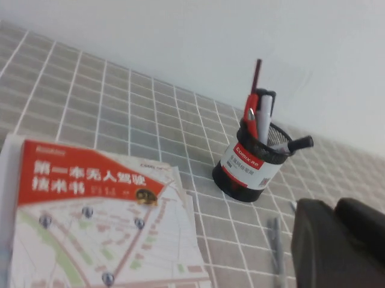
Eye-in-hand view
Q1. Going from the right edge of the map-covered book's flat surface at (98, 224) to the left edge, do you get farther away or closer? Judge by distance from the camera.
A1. closer

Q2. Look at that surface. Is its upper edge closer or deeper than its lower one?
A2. deeper

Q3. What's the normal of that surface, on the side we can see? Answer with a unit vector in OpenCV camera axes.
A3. [0.40, -0.76, -0.51]

